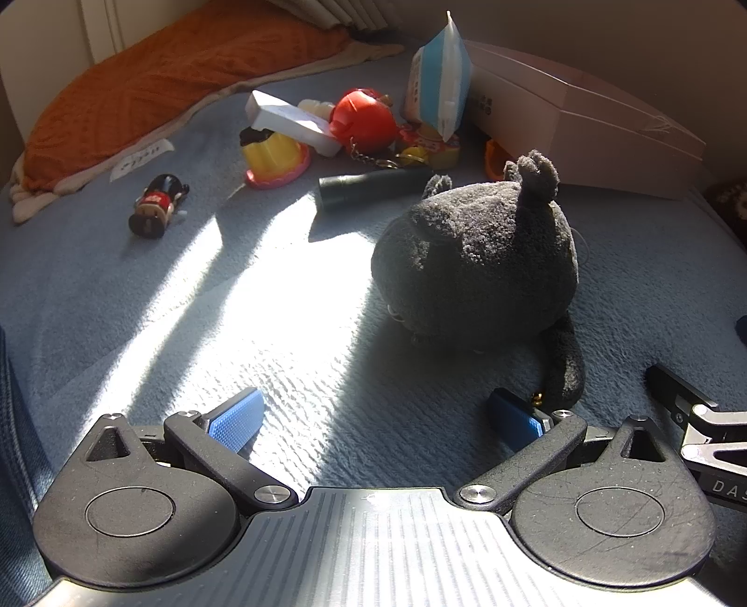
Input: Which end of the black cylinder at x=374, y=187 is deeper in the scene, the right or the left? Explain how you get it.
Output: Ends: right x=434, y=176; left x=315, y=200
Axis, left to right (right, down, forward): [0.96, -0.26, 0.11]
Result: Right
